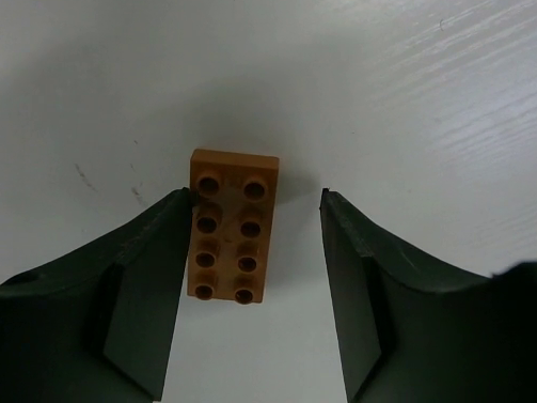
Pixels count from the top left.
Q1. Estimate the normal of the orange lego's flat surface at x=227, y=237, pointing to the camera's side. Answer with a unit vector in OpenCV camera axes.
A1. [0.00, 0.54, -0.84]

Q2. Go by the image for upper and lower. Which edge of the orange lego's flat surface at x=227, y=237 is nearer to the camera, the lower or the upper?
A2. The upper edge.

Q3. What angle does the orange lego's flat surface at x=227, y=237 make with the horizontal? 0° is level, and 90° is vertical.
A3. 3 deg.

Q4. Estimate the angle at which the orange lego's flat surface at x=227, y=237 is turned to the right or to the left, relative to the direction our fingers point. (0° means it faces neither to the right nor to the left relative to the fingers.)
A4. 0 deg.

